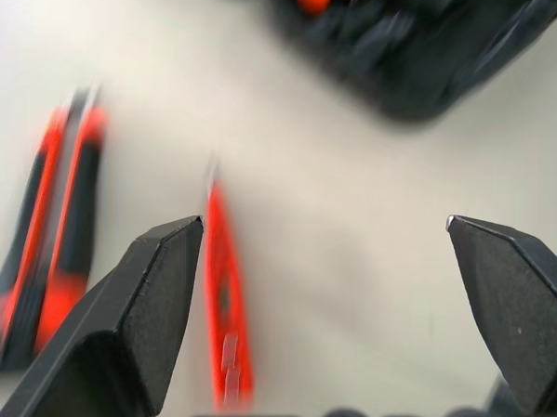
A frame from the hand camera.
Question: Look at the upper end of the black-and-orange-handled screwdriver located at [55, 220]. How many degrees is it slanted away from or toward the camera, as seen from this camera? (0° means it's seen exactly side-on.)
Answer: 17 degrees away from the camera.

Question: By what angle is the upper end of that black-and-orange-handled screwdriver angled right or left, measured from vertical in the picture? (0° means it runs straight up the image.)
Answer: 12 degrees right.

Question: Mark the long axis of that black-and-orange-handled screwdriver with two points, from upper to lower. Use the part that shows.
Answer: [84, 85] and [24, 368]

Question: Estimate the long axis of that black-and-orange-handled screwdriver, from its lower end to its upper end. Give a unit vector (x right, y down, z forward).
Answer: (0.00, -0.94, 0.34)

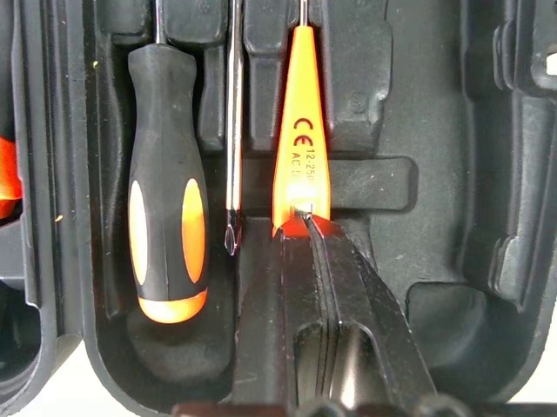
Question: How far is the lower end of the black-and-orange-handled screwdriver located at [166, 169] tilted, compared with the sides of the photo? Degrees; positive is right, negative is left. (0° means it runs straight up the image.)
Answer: 2

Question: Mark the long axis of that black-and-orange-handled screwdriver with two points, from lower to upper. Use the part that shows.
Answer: [172, 323] and [160, 0]

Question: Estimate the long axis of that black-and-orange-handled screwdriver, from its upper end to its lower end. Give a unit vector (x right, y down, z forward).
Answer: (0.04, 1.00, 0.01)

